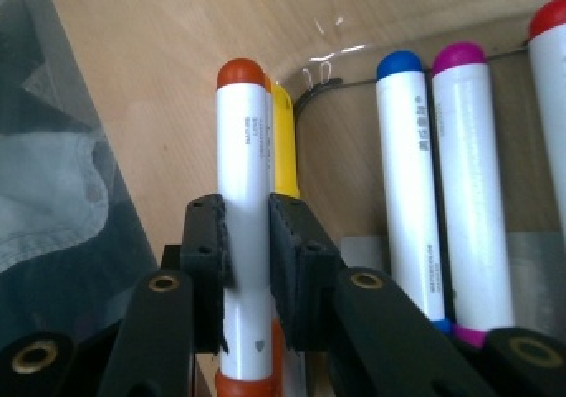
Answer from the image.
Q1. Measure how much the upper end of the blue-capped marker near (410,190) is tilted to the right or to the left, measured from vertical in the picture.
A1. 6 degrees left

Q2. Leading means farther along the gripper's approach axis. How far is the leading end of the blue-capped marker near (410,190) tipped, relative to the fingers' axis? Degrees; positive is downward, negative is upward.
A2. -66

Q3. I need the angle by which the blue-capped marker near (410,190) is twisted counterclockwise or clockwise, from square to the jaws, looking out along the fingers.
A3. 3 degrees CCW

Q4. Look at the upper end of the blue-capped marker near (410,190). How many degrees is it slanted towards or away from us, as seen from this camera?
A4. 6 degrees away

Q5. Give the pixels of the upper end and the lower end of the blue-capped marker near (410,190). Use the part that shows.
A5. (396,51) and (423,331)

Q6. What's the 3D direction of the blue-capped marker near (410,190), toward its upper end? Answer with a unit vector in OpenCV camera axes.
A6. [-0.06, -0.99, 0.10]

